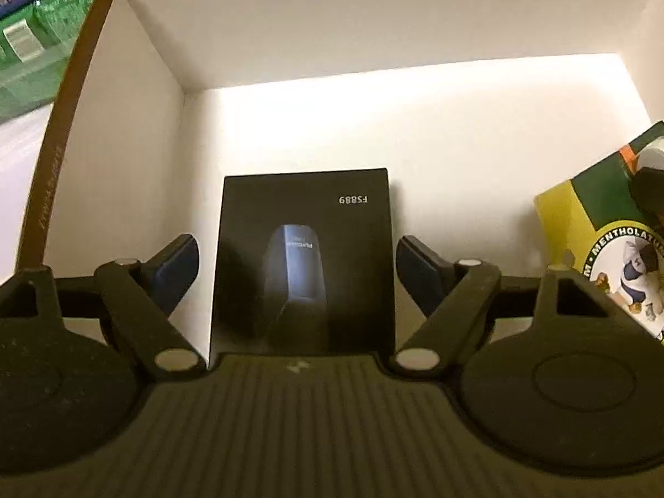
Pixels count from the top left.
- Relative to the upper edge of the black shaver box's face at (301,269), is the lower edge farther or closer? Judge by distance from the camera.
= closer
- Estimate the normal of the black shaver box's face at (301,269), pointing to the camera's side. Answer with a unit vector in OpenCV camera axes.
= (-0.06, -0.25, -0.97)
